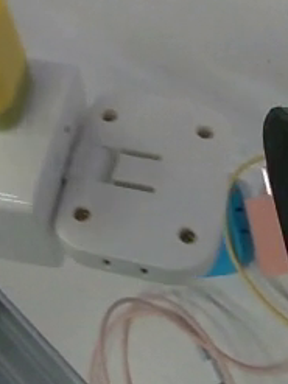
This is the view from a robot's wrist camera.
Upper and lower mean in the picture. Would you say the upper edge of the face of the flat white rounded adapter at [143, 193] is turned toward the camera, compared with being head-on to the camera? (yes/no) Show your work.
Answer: Normal (right, down, forward): [-0.06, -0.40, -0.92]
Result: No
